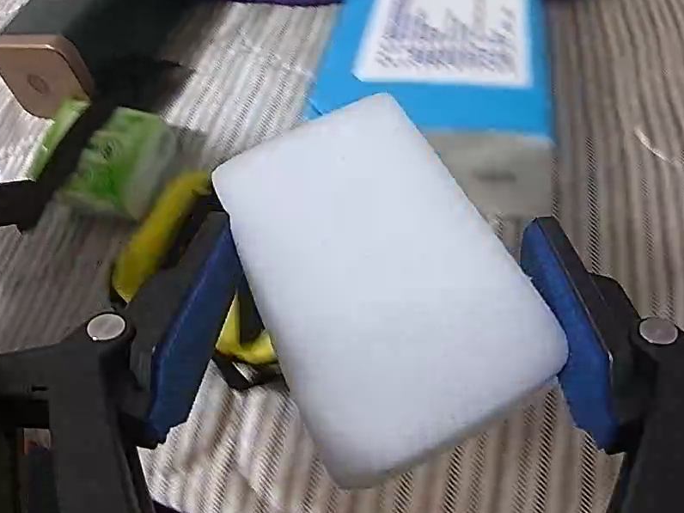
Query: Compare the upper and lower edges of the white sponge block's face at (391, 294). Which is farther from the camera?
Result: Upper
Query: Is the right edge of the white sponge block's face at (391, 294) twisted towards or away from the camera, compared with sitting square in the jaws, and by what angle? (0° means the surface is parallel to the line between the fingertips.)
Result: 7° towards
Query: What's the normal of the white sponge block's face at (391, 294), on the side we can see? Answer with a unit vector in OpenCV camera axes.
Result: (-0.18, -0.42, -0.89)
